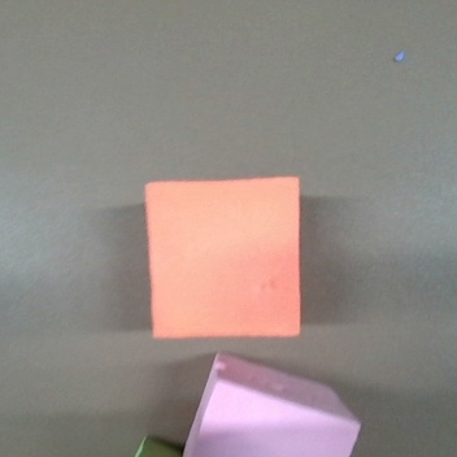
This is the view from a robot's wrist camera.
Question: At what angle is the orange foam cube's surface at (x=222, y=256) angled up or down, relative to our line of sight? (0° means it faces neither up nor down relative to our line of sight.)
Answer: 0°.

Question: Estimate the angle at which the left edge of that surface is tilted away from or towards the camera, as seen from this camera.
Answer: Away by 1°.

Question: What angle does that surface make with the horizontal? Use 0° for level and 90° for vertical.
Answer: 0°.

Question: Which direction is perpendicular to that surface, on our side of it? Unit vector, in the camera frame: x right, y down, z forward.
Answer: x=0.00, y=-0.06, z=-1.00

